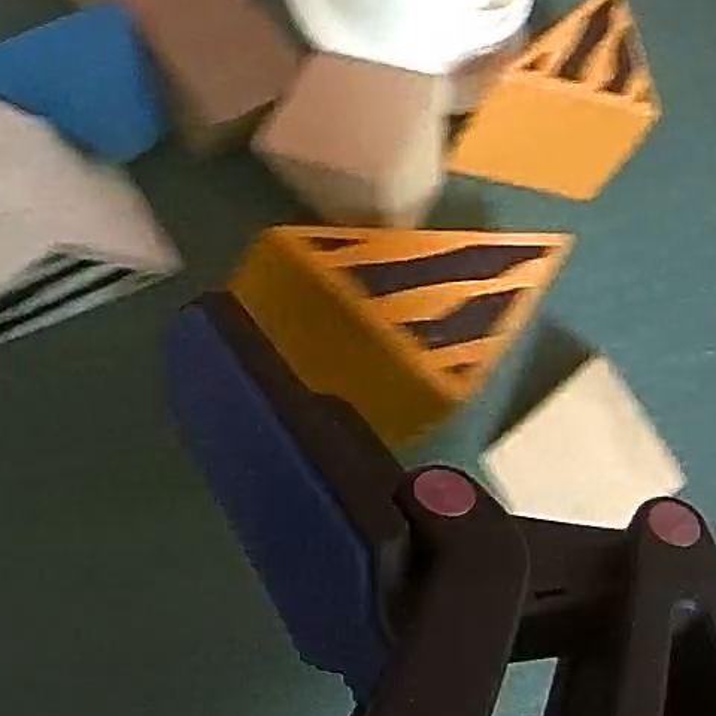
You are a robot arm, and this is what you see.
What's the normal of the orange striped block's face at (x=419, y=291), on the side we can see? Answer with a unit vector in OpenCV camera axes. [0.40, -0.39, -0.83]
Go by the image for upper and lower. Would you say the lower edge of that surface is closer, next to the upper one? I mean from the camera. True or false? true
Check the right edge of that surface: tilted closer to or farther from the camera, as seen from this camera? farther from the camera
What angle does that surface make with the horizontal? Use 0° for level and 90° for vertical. 1°
